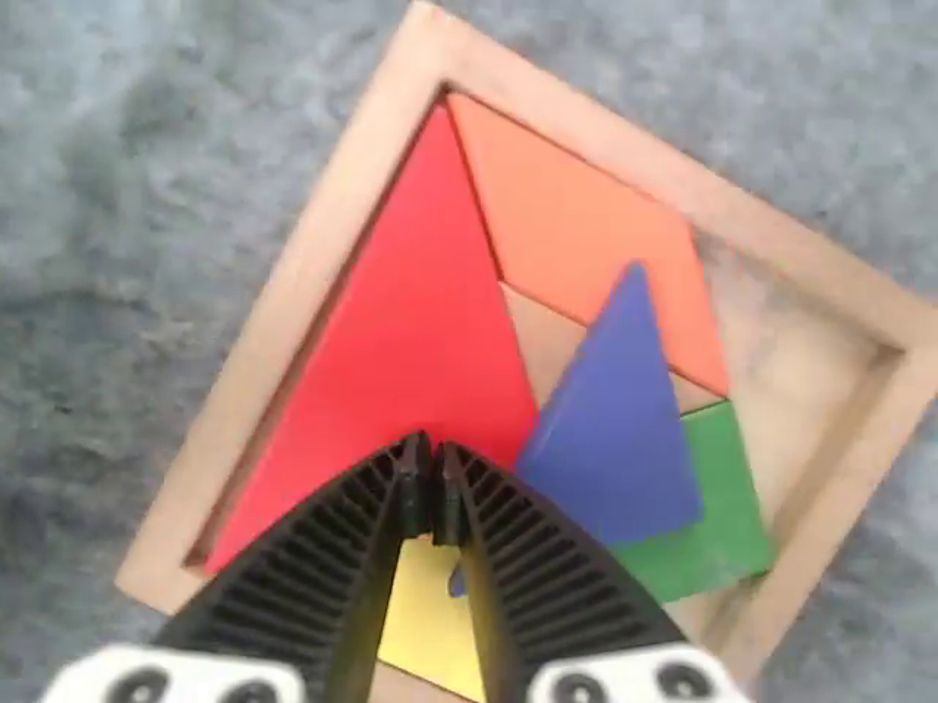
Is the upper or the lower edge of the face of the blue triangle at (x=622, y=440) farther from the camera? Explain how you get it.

Normal (right, down, forward): (0.05, 0.12, -0.99)
Result: The lower edge

